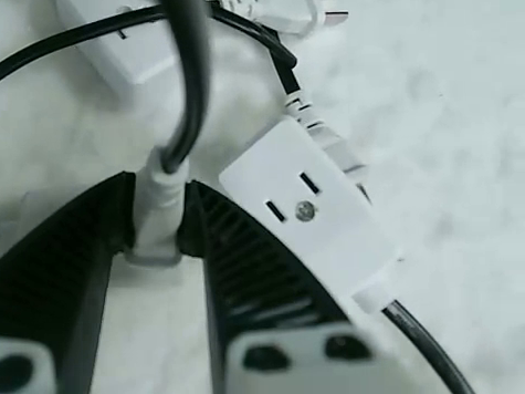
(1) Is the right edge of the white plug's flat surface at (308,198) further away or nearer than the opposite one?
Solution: further away
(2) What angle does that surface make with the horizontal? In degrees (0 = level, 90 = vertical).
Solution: 15 deg
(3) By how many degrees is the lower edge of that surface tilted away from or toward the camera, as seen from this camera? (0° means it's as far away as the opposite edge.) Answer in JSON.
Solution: {"direction": "toward", "degrees": 1}
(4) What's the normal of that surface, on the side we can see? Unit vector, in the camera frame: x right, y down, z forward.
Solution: (0.07, -0.02, -1.00)
